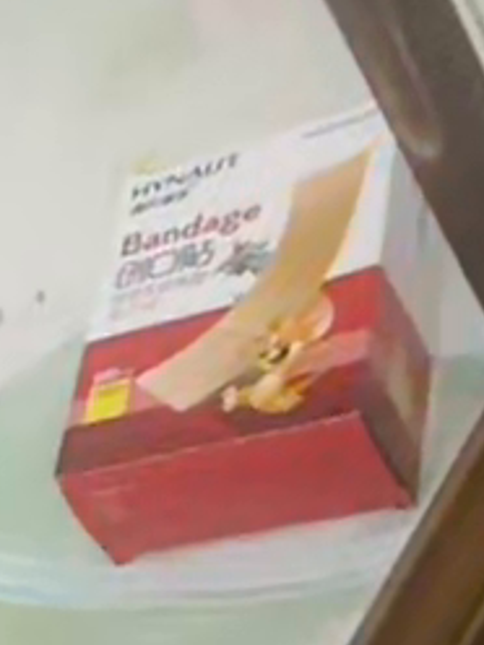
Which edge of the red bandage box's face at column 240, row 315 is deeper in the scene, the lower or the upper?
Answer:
Upper.
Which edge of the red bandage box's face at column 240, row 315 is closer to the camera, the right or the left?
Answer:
Right.
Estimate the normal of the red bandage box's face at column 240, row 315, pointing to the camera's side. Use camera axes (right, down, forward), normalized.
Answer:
[-0.42, -0.63, -0.66]
